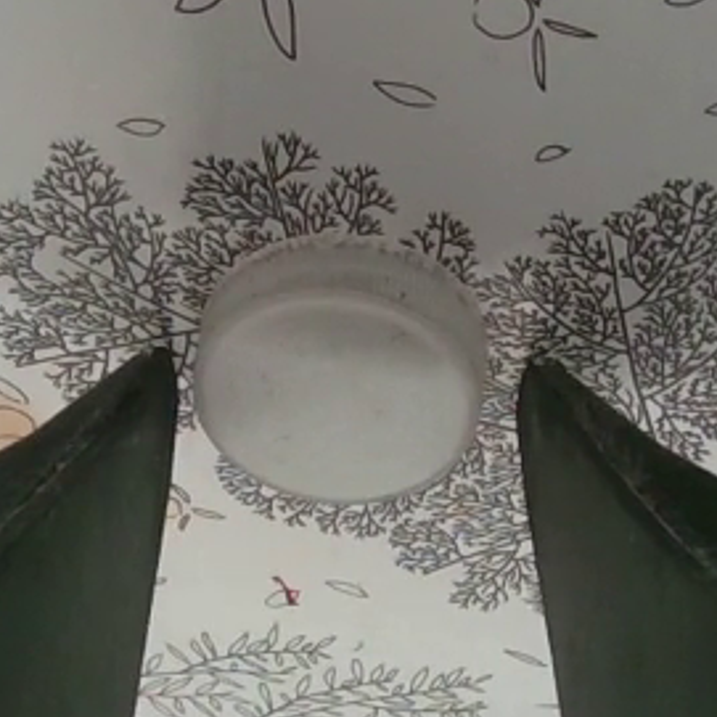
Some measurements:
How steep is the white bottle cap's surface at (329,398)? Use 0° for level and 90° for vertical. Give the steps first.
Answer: Normal (right, down, forward): (-0.06, 0.61, -0.79)
Up: (-0.08, 0.67, -0.74)
Result: 5 degrees.
